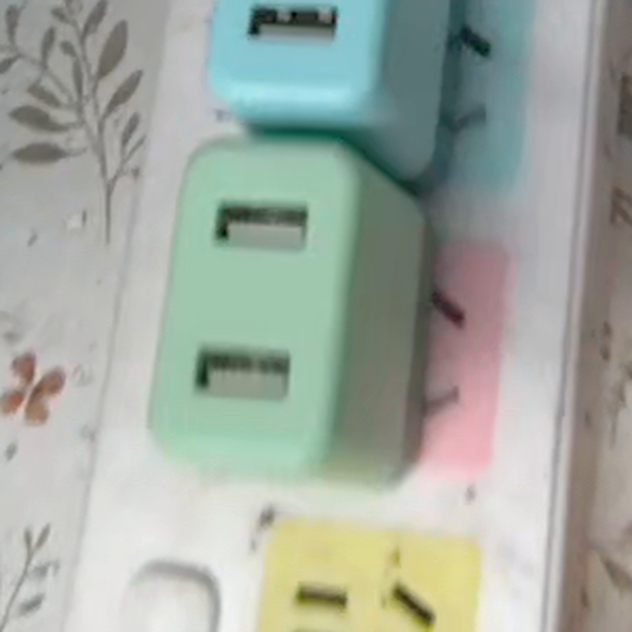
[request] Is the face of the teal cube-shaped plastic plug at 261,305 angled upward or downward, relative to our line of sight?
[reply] Up
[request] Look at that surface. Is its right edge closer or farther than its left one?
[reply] Closer
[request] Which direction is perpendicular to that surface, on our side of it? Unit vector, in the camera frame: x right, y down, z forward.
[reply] [-0.27, -0.15, -0.95]
